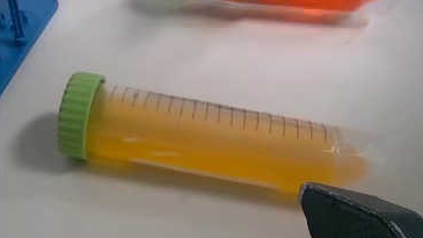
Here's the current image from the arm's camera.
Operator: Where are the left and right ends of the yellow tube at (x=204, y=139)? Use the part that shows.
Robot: (x=58, y=116) and (x=369, y=166)
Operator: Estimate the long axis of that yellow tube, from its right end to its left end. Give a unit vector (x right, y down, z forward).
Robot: x=-0.98, y=-0.17, z=-0.09
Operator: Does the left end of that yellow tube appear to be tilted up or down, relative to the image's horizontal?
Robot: up
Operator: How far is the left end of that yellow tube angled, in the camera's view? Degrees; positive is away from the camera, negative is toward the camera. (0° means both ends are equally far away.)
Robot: -5
